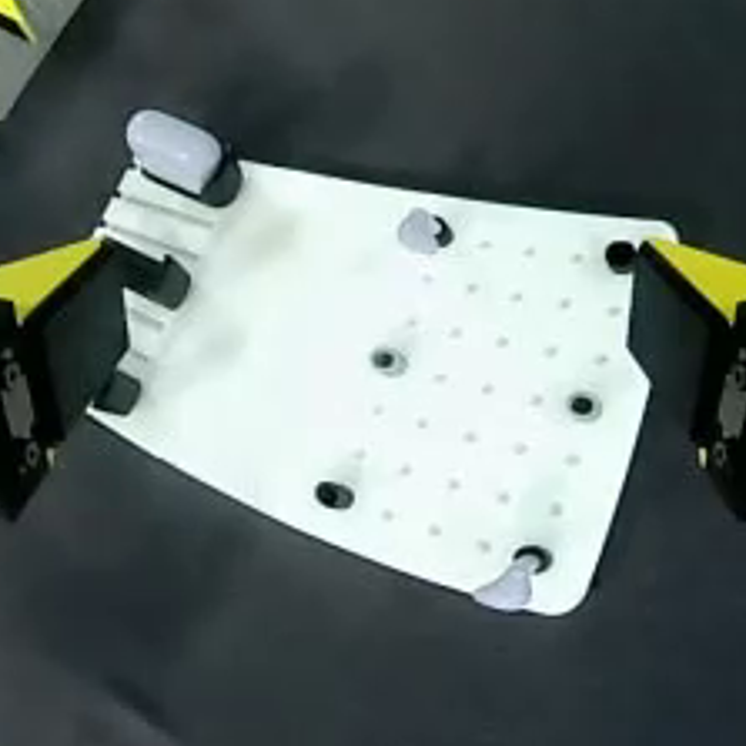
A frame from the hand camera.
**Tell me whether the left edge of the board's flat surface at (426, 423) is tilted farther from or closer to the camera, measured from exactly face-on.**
farther

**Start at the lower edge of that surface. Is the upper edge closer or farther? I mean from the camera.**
farther

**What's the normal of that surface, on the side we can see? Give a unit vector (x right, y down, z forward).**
(-0.38, -0.24, -0.89)

